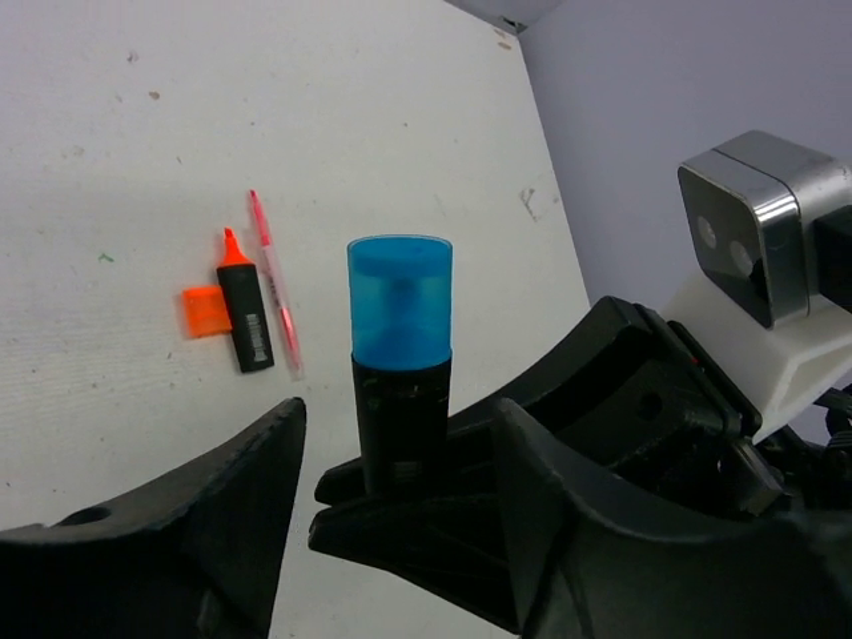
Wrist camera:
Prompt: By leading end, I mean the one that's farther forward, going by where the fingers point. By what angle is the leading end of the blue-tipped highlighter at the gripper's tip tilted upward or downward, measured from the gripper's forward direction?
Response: Up by 71°.

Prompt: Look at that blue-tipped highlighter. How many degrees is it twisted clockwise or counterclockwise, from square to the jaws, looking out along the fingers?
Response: 0°.

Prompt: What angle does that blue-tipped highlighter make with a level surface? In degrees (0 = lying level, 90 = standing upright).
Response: 32°.

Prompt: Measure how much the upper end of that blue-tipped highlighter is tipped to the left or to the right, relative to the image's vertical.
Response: Left by 2°.

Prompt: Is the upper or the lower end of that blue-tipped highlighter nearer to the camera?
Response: Upper.

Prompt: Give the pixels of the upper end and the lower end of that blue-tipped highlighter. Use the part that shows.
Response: (398, 236) and (405, 490)

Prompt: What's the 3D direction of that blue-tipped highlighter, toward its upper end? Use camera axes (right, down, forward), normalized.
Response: (0.00, -0.87, -0.49)

